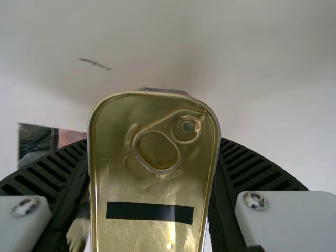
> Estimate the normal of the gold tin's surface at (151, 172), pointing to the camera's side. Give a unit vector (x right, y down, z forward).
(0.03, 0.17, -0.99)
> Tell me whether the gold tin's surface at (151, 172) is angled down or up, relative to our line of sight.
down
